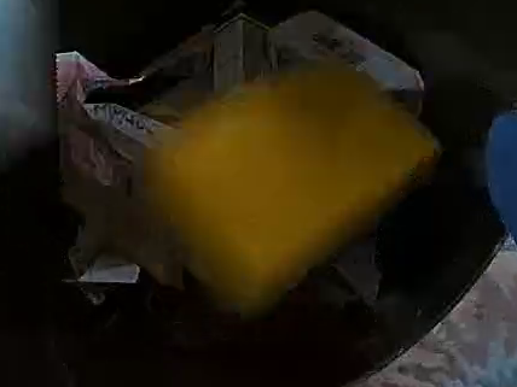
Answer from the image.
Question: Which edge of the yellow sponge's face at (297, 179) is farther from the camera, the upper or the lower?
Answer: Upper

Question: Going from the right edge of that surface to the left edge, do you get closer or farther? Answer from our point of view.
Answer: Closer

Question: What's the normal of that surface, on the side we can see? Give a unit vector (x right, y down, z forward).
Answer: (0.10, -0.18, -0.98)

